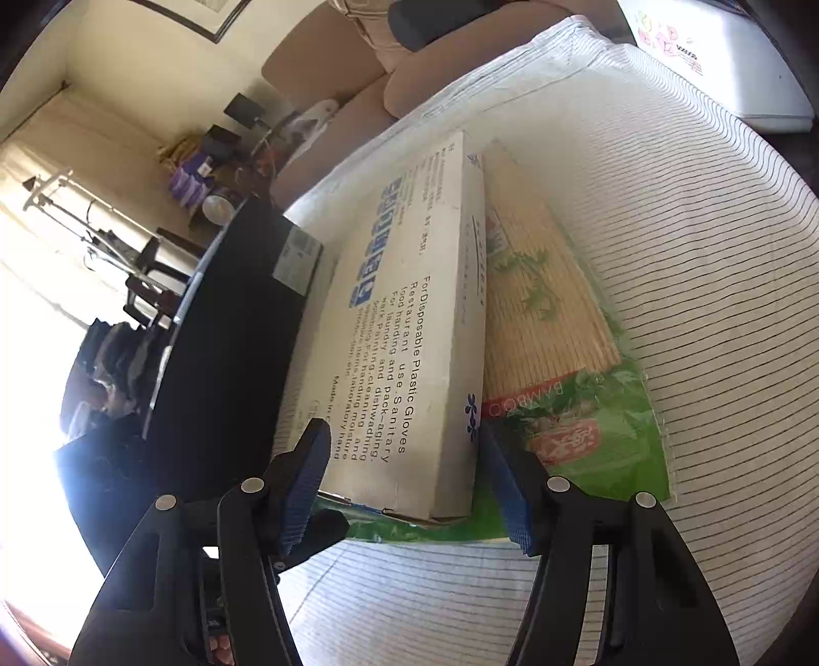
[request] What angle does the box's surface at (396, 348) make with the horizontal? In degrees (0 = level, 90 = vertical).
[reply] 4°
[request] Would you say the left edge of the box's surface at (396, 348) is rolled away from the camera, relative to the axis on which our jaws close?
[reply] yes
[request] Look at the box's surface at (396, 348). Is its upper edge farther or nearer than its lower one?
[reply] farther
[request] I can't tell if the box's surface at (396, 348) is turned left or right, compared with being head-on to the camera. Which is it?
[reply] left
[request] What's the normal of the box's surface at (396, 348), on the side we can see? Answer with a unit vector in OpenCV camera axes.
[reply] (-0.66, -0.42, -0.62)
